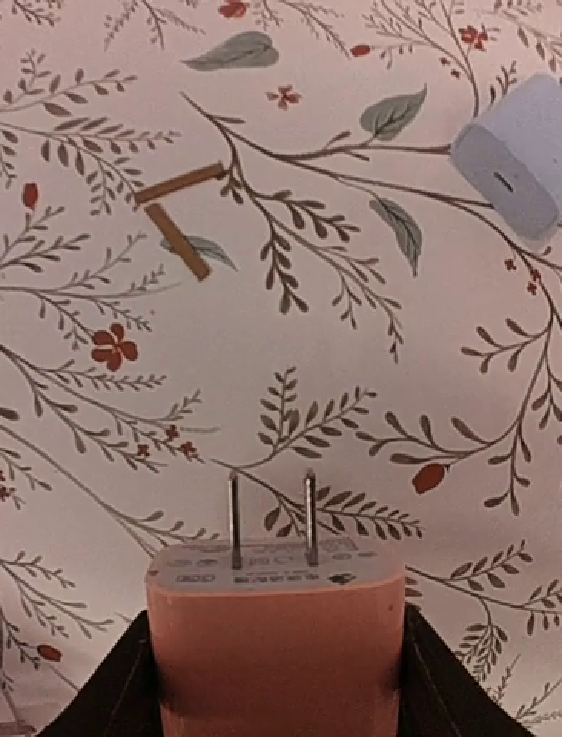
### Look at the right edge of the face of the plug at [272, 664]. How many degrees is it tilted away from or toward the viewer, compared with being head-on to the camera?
1° away from the viewer.

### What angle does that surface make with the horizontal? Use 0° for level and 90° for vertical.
10°.

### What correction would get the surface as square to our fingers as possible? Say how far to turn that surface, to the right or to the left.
Turn it 2° to the left.

